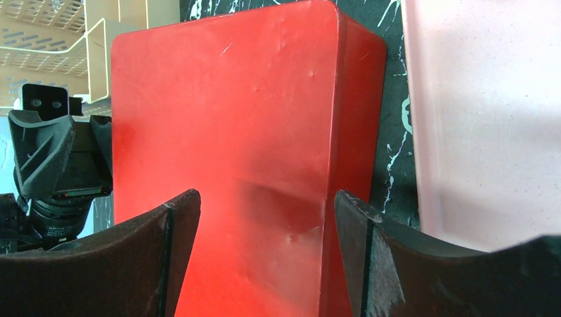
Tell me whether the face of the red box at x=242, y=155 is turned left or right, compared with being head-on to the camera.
left
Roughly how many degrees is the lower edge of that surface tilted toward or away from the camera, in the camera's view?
8 degrees away
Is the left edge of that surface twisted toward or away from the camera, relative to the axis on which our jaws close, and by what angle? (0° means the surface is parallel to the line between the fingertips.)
33 degrees away
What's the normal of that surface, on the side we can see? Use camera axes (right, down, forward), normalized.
[-0.54, 0.11, -0.84]
